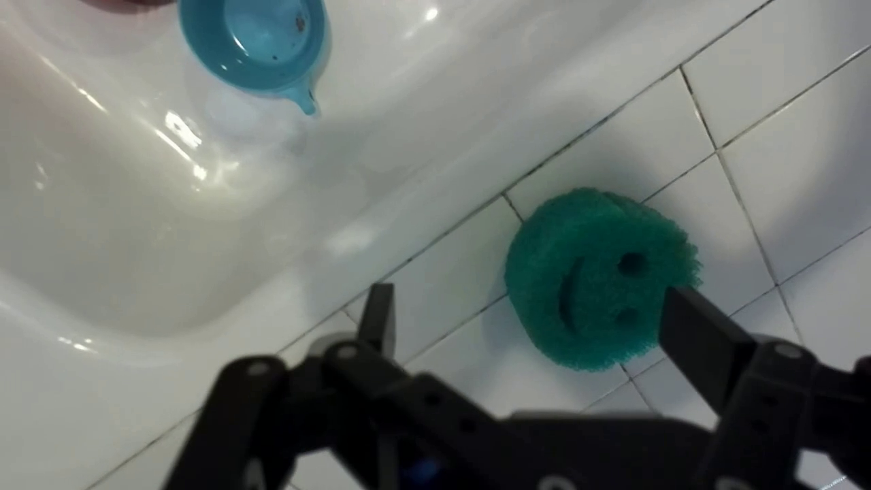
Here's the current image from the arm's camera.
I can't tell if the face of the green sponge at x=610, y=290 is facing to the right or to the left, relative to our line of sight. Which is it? to the right
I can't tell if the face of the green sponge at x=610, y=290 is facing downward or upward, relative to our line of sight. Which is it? downward
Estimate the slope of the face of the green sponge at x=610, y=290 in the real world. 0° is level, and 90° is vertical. 1°
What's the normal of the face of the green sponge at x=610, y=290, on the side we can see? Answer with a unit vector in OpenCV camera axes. (0.12, 0.39, -0.91)
